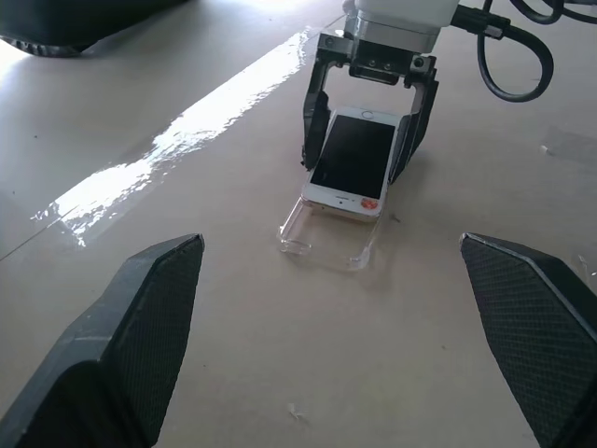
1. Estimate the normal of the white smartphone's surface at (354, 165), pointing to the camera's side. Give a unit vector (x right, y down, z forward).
(-0.05, -0.60, -0.80)
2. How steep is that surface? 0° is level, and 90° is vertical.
7°
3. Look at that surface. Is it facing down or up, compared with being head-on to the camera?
Up
